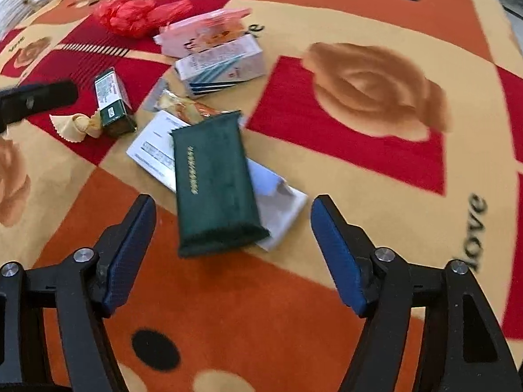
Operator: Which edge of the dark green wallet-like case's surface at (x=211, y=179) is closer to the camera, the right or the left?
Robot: The right edge
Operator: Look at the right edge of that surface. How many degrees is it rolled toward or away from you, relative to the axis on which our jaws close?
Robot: Toward me by 12°
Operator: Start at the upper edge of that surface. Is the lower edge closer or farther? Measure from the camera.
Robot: Closer
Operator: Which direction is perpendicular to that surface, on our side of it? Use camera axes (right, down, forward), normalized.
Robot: [-0.10, -0.37, -0.92]
